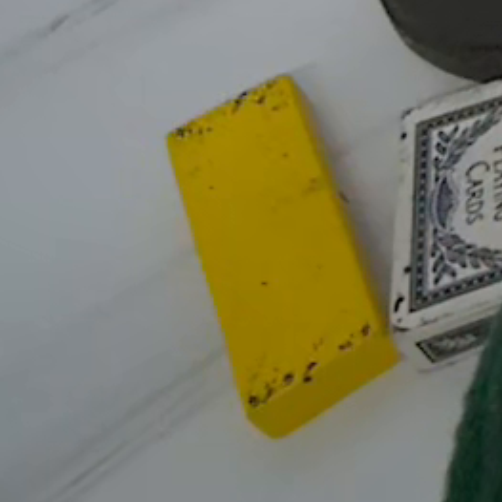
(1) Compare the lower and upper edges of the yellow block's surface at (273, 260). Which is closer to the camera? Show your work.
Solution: Normal (right, down, forward): [-0.47, -0.46, -0.75]
Result: lower
